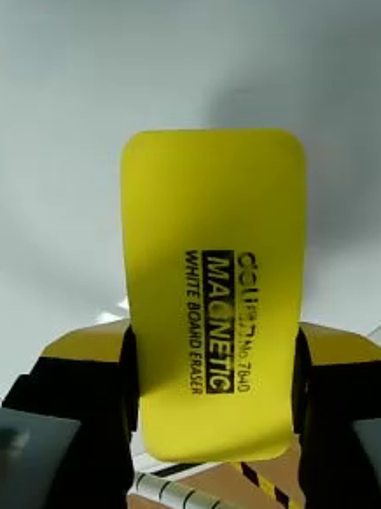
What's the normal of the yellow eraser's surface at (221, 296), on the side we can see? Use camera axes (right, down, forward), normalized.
(-0.07, 0.20, -0.98)

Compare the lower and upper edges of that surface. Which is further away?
The lower edge.

